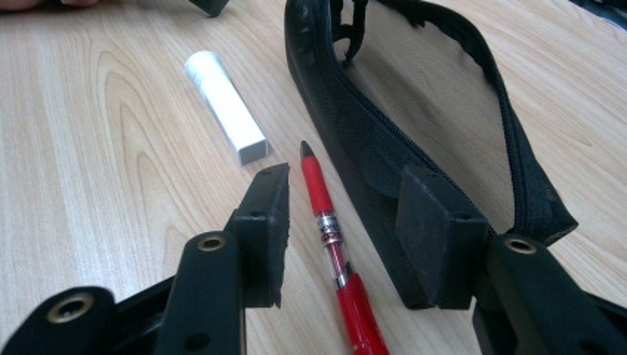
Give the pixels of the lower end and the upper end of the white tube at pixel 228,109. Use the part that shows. 260,160 and 194,53
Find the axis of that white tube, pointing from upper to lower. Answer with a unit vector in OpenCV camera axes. [0.52, 0.75, -0.41]
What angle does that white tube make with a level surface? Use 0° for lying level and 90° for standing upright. 2 degrees
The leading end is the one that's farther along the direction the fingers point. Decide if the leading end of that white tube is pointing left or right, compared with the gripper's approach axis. Left
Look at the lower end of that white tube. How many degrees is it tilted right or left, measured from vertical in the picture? 32 degrees right
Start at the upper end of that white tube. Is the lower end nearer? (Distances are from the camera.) Yes
